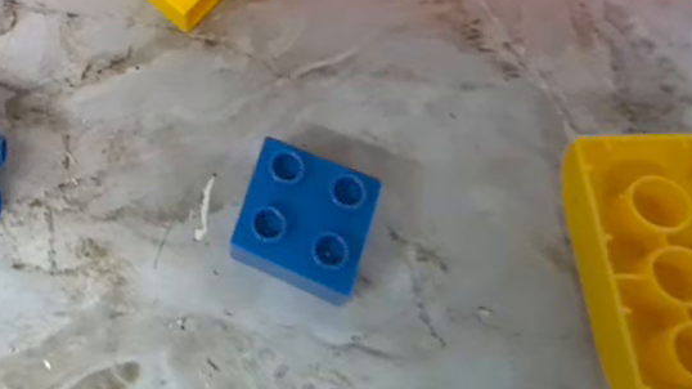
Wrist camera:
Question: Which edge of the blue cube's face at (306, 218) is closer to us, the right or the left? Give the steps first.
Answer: Normal (right, down, forward): [0.21, -0.22, -0.95]
Result: left

